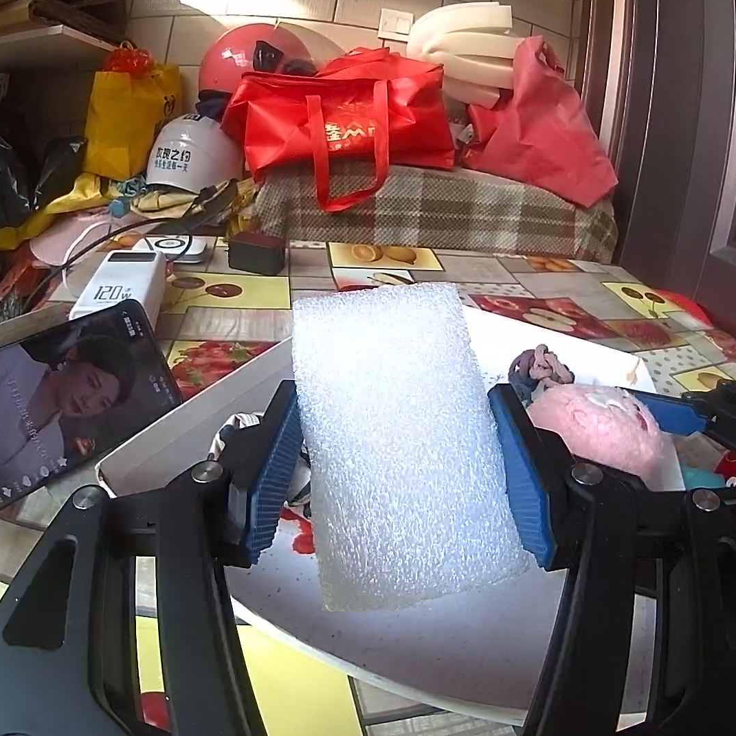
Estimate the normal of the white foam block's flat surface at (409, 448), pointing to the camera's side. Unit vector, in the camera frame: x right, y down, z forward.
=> [-0.02, -0.34, -0.94]
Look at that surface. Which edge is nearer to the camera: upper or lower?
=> lower
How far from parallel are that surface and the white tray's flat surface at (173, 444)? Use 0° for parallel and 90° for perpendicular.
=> 71 degrees
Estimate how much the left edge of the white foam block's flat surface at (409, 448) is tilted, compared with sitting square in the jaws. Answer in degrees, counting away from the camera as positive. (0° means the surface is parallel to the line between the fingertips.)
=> -1
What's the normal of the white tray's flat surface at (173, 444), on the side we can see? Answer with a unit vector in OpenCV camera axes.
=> [0.92, 0.06, -0.39]
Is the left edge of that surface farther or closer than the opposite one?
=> closer
